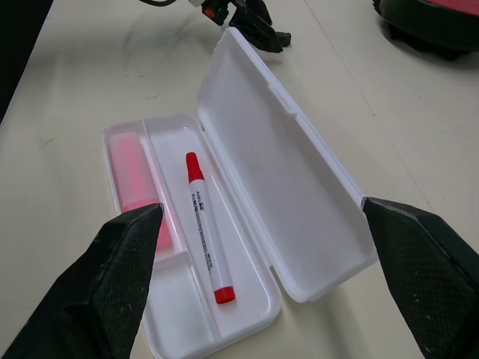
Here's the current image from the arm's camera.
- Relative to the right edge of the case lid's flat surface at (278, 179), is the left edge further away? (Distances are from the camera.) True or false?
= true
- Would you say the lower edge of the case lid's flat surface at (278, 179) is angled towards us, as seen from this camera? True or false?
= false
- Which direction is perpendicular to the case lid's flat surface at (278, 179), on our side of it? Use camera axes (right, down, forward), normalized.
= (-0.87, 0.12, -0.47)
